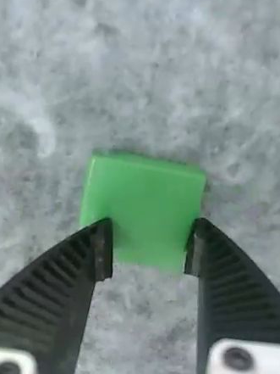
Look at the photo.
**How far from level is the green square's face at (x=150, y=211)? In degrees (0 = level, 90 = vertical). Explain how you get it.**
Normal (right, down, forward): x=-0.06, y=0.36, z=-0.93
Up: x=0.02, y=0.38, z=-0.92
Result: 5°

